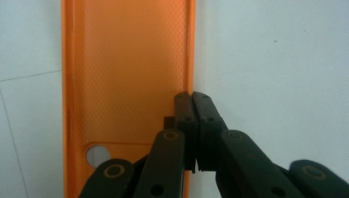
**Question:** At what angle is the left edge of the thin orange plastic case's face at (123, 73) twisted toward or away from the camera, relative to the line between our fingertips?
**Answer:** 1° away from the camera

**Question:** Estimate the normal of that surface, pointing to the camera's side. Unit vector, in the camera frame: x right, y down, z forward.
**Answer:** [-0.01, 0.11, -0.99]

